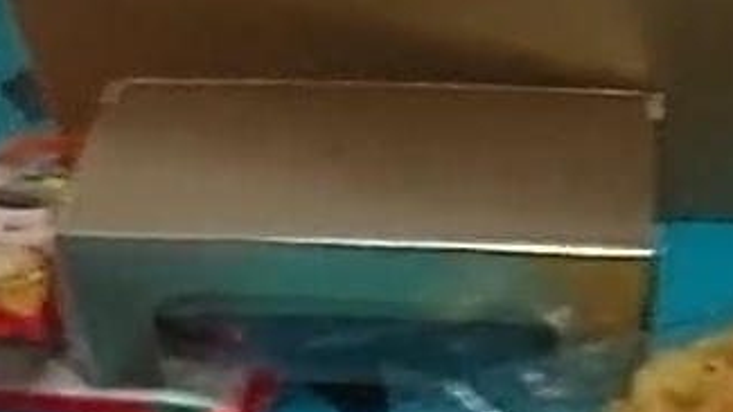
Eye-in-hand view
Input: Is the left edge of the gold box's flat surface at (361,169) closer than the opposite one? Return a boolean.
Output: false
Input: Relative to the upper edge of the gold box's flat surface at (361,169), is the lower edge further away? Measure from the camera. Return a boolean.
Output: false
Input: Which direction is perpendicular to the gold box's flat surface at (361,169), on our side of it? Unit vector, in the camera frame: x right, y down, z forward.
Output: x=-0.11, y=-0.75, z=-0.65
